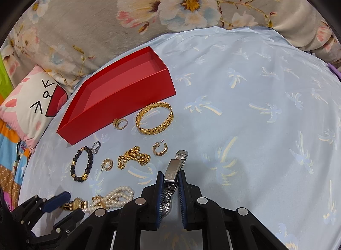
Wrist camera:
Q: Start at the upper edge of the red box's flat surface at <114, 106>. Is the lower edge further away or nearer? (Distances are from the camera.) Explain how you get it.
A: Normal (right, down, forward): x=0.25, y=0.68, z=-0.69
Result: further away
